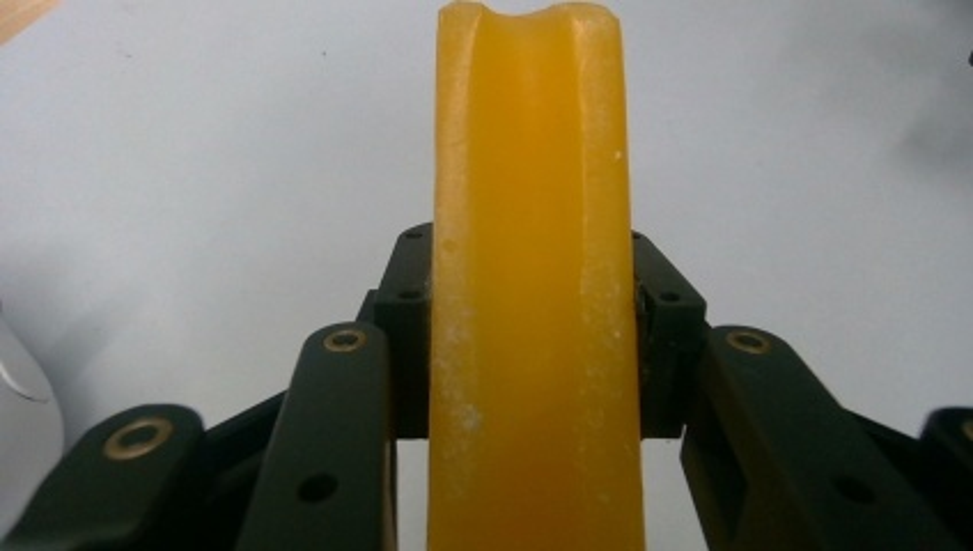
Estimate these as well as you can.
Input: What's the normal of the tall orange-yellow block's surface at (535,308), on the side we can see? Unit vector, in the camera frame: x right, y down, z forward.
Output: x=0.02, y=-0.22, z=-0.98
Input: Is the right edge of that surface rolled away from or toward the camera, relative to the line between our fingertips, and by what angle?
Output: 1 degree away.
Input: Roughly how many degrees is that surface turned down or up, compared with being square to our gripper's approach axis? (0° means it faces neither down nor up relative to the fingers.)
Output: 30 degrees up.
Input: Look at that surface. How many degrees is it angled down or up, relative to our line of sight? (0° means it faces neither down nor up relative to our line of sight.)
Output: 9 degrees up.
